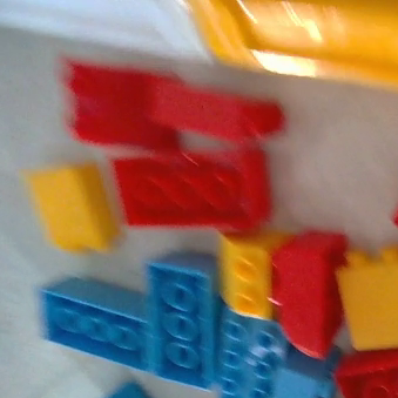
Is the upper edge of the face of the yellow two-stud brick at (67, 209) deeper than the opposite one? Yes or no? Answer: No
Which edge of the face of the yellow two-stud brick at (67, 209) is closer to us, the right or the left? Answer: Right
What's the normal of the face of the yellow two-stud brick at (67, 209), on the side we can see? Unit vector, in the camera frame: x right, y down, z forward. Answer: [-0.53, 0.21, -0.82]
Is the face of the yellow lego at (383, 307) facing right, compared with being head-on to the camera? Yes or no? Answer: No
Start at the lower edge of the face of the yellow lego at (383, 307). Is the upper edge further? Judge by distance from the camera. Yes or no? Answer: No
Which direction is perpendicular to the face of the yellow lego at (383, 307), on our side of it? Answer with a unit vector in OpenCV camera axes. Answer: [-0.51, 0.21, -0.83]
